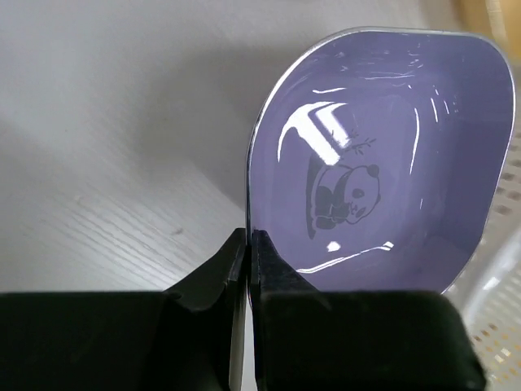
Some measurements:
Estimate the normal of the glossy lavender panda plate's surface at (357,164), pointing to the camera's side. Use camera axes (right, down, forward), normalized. [0.28, 0.42, -0.87]
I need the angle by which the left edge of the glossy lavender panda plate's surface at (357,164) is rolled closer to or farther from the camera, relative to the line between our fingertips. closer by 17 degrees
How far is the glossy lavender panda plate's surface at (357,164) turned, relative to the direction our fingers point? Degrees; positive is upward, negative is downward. 24
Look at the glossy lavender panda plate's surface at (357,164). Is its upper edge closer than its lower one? yes
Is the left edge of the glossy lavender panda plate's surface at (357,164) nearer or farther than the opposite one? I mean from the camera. nearer
